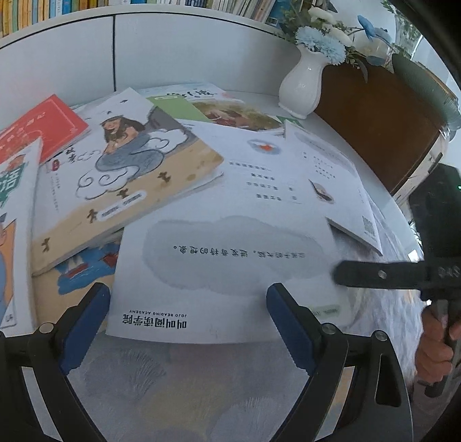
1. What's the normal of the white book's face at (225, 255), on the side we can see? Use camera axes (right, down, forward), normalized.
x=0.29, y=-0.53, z=-0.80
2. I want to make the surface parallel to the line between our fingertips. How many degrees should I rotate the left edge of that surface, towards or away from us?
turn it away from us by 6 degrees
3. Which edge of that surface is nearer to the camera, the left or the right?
left
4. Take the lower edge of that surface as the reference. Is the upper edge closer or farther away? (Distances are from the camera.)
farther away
